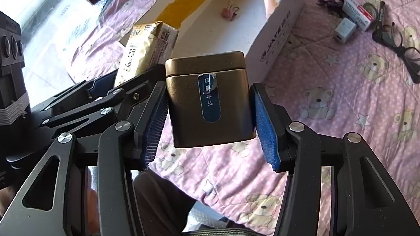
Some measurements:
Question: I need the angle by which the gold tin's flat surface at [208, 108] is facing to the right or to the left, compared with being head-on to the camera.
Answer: To the left by 2 degrees.

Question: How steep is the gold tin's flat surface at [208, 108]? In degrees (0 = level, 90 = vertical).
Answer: 30 degrees.

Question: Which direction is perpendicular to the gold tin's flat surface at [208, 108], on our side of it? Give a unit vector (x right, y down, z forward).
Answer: (-0.02, 0.15, -0.99)

